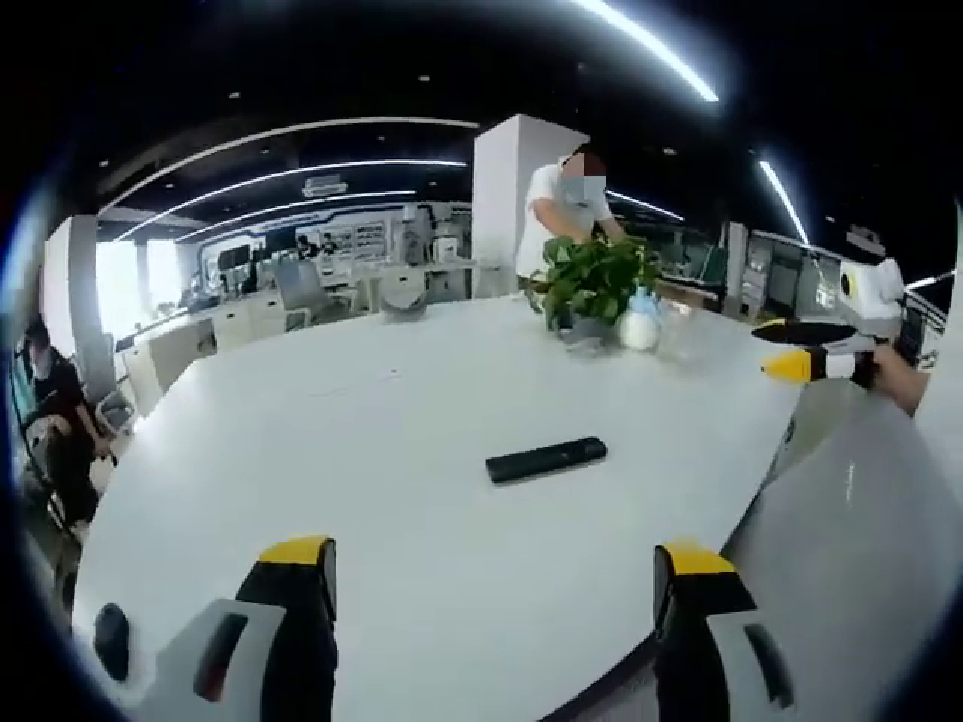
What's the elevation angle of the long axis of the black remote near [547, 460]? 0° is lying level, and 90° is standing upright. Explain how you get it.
Ends: right [606, 445]; left [487, 472]
Axis, left to right (right, down, forward): [0.97, -0.11, 0.22]
Up: [-0.02, -0.93, -0.38]
Result: 0°
